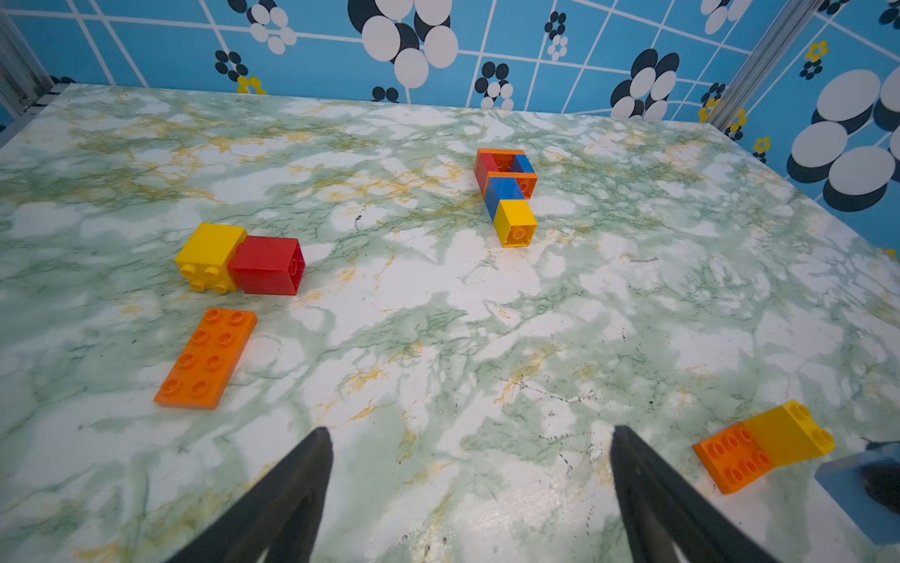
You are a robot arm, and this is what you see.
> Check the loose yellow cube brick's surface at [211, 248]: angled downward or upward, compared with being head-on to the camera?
Up
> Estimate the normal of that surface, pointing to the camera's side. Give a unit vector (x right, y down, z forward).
[0.13, -0.64, -0.76]
